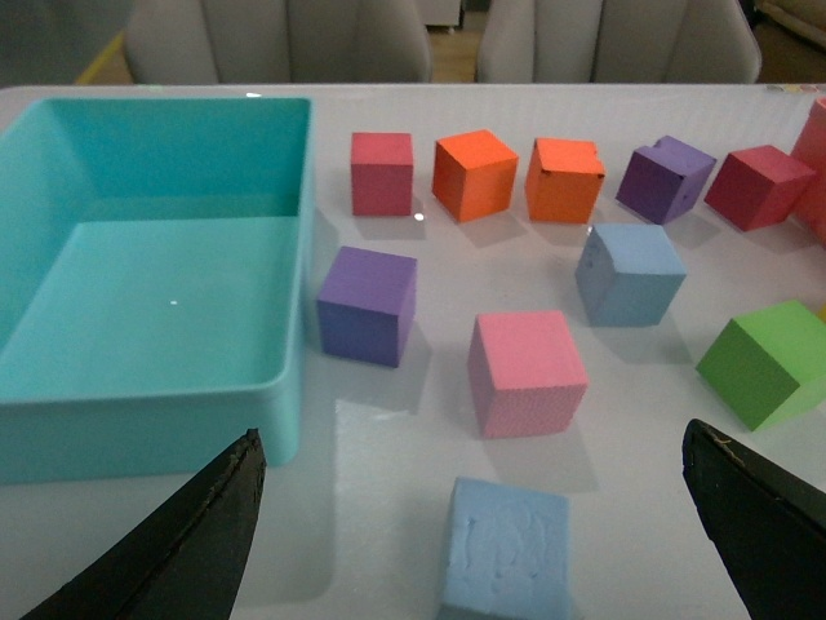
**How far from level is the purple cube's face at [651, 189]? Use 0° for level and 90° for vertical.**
89 degrees

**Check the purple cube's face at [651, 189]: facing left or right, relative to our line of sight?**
left

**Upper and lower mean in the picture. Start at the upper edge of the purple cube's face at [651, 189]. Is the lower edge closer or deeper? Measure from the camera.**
deeper

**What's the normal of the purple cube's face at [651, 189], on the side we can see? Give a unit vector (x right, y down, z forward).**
[-0.79, 0.43, -0.43]

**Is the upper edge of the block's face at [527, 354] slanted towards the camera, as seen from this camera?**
no

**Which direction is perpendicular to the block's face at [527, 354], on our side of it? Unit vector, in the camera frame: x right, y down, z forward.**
[0.04, -0.68, -0.73]

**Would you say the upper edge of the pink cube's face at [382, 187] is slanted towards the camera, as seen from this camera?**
yes

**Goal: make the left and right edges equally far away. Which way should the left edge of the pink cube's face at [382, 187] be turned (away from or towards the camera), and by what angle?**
turn it 1 degree away from the camera

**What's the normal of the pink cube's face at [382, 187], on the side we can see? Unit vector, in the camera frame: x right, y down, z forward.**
[0.06, 0.74, -0.67]

